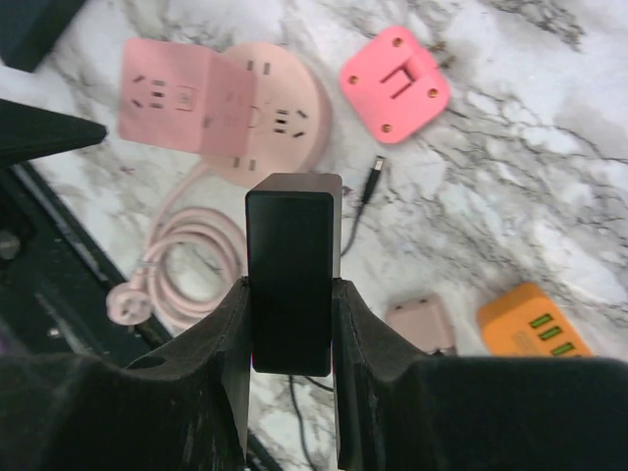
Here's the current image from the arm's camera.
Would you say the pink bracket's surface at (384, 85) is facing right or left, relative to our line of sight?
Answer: Left
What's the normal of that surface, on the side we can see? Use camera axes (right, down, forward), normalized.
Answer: x=-0.34, y=0.18, z=-0.92
